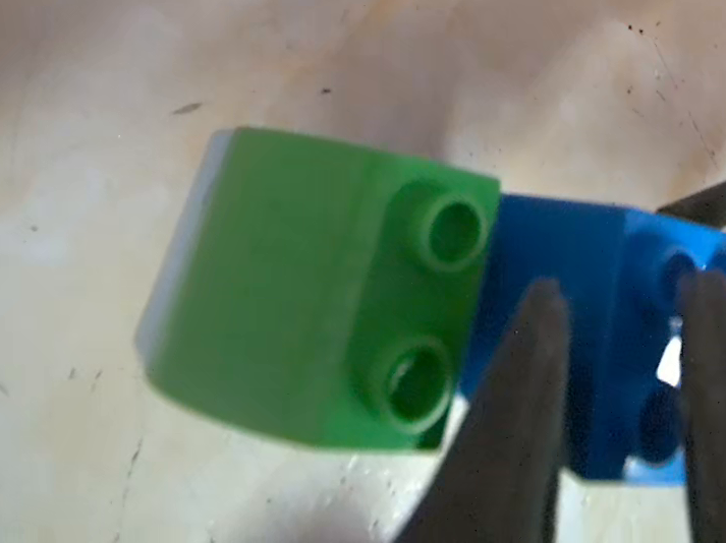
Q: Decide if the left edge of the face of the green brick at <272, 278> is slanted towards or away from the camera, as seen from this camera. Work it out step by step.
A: Normal (right, down, forward): [-0.61, -0.02, -0.79]
Result: Away
